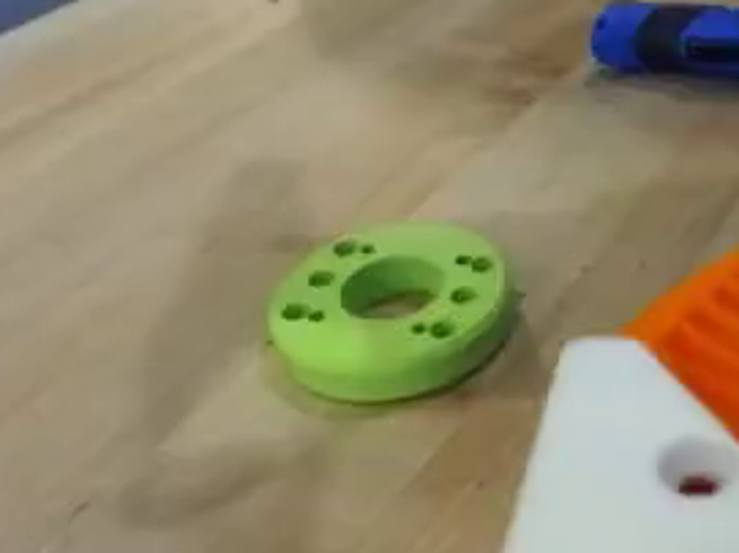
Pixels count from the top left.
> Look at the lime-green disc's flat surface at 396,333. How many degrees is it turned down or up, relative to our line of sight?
48 degrees up.
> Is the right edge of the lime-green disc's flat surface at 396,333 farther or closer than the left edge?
Closer.
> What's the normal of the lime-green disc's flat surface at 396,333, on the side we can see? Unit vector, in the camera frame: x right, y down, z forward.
[-0.22, -0.76, -0.61]
